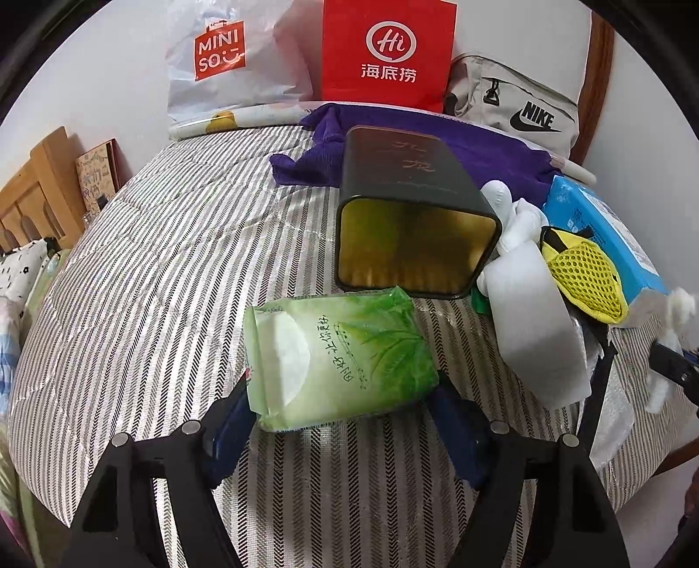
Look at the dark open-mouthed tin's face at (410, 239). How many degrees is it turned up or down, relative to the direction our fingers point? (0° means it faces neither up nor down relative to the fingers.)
Down by 38°.

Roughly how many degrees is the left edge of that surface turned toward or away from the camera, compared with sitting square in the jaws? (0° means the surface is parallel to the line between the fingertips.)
Away by 2°.

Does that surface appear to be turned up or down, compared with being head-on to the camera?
Down.

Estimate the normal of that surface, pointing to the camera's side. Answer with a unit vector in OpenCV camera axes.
(-0.03, 0.75, -0.66)

